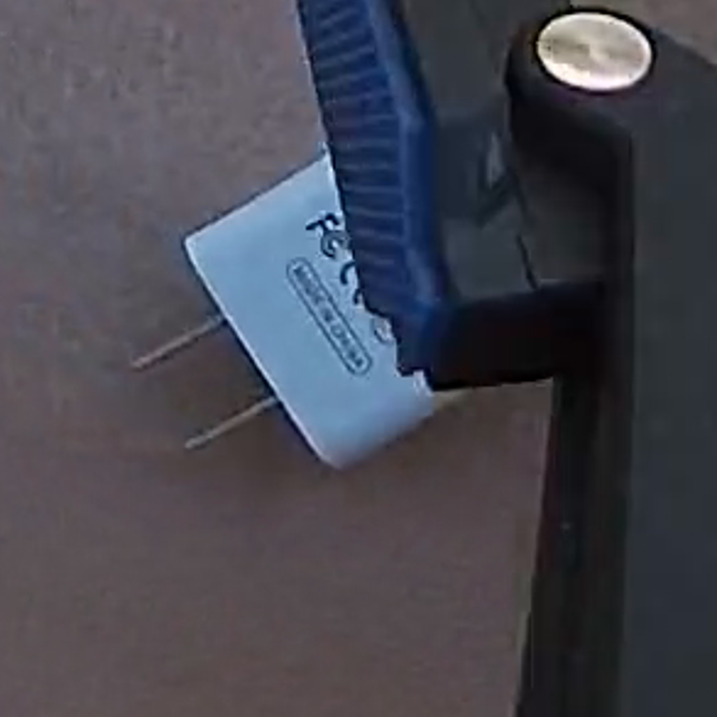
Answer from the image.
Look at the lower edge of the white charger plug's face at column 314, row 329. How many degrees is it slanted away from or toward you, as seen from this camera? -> 8 degrees away from me
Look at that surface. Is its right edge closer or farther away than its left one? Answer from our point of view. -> closer
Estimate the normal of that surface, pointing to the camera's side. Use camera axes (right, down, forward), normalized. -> (-0.13, 0.16, -0.98)
